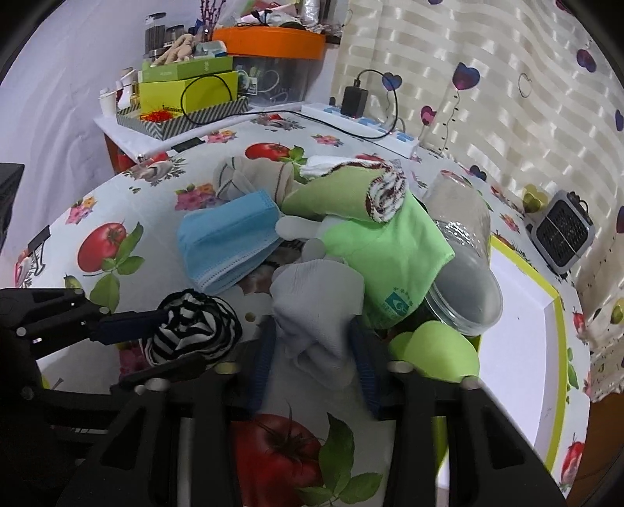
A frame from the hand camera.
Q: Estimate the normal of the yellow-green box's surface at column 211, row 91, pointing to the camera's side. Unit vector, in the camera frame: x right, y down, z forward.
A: [0.88, 0.36, -0.30]
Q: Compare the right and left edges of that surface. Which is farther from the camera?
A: the right edge
